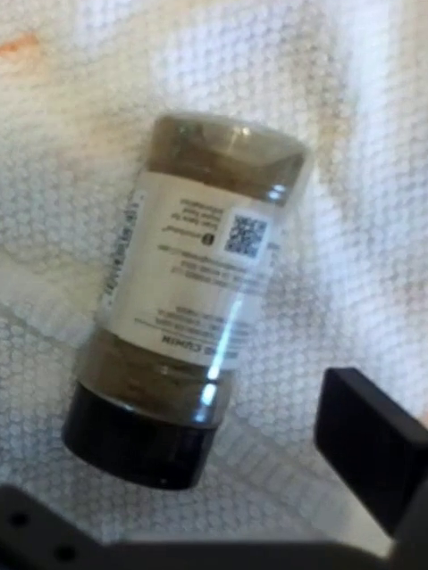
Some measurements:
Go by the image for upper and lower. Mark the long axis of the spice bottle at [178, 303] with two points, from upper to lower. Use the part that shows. [235, 120] and [125, 479]
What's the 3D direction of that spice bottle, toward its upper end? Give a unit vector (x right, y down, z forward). x=0.28, y=-0.96, z=-0.07
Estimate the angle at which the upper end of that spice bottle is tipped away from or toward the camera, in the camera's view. toward by 7 degrees
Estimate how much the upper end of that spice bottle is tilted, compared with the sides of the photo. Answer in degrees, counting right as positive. 17
